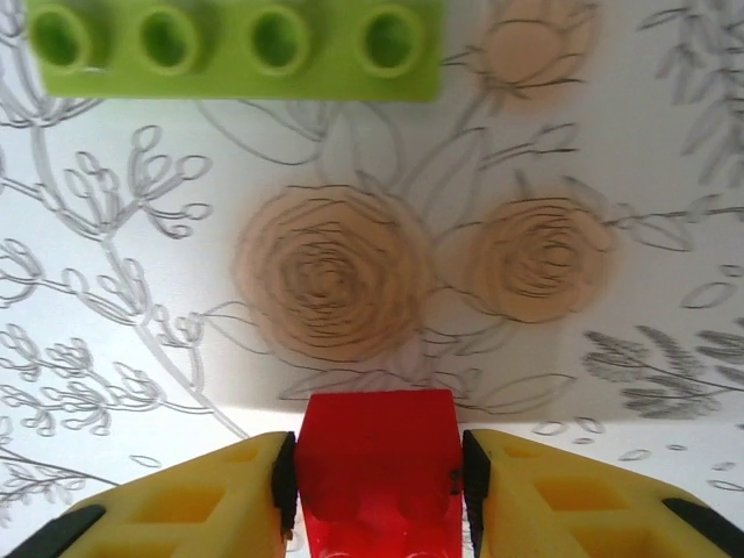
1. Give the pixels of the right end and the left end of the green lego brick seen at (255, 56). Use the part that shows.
(440, 62) and (32, 50)
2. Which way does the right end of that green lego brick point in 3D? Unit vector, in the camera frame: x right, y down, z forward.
x=1.00, y=0.05, z=-0.05
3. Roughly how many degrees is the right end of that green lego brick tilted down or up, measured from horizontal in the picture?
2° down
